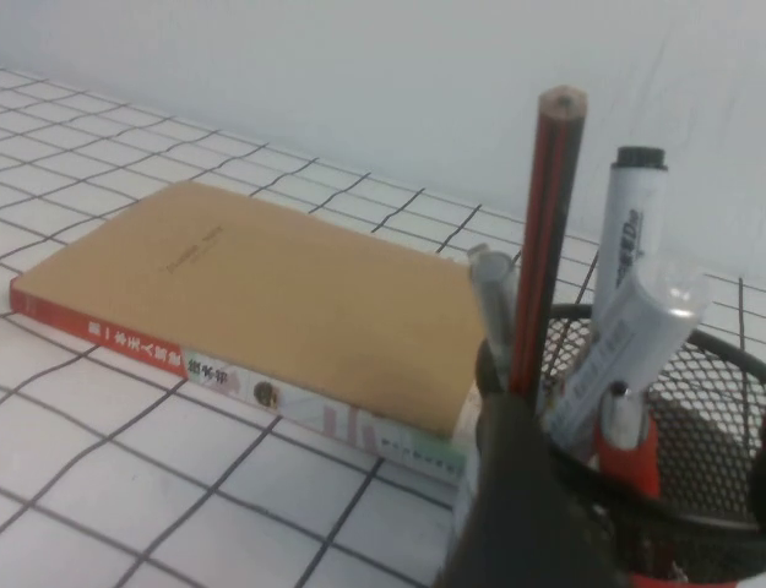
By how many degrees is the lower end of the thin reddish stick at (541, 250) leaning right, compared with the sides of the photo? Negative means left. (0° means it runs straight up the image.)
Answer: -8
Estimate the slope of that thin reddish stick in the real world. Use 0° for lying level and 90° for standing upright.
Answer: 67 degrees
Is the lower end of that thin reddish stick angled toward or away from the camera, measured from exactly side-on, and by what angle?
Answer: Away from the camera by 46 degrees
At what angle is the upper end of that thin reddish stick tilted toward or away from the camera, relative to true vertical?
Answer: Toward the camera by 22 degrees
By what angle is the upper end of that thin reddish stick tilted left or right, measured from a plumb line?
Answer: Left by 6 degrees
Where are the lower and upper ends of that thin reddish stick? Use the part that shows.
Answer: (520, 405) and (565, 87)
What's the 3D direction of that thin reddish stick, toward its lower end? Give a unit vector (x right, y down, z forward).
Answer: x=0.06, y=0.68, z=0.73
